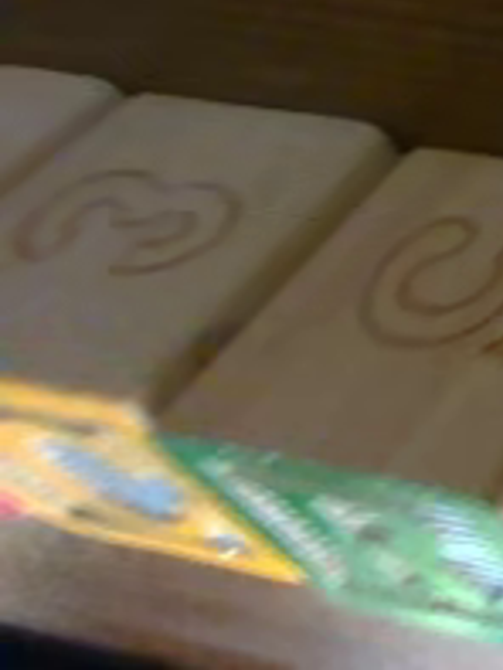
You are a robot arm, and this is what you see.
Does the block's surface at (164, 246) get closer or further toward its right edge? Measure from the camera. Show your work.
Normal (right, down, forward): x=-0.48, y=-0.57, z=-0.67
Result: closer
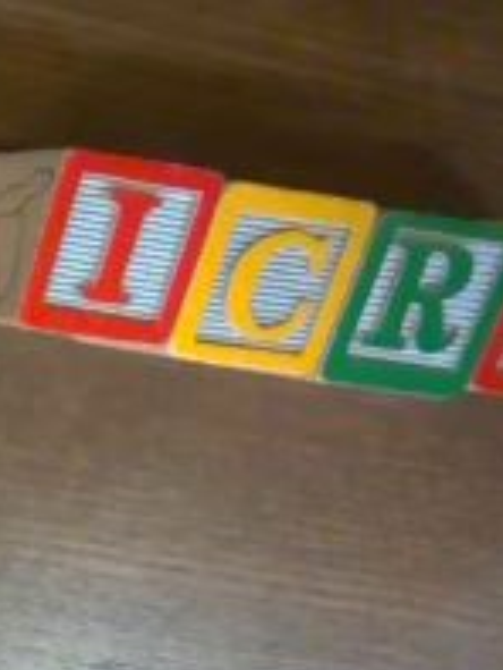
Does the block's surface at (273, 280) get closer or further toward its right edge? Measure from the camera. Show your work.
Normal (right, down, forward): x=0.62, y=0.17, z=-0.77
Result: further
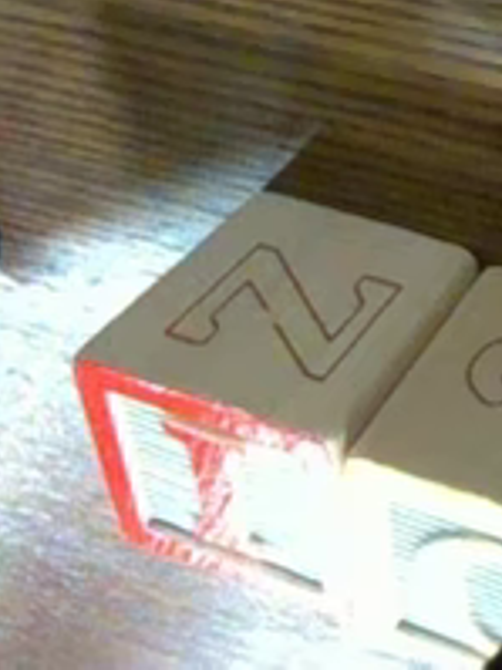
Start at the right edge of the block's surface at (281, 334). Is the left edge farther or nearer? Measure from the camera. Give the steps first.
Normal (right, down, forward): x=-0.17, y=-0.66, z=-0.74
Result: farther
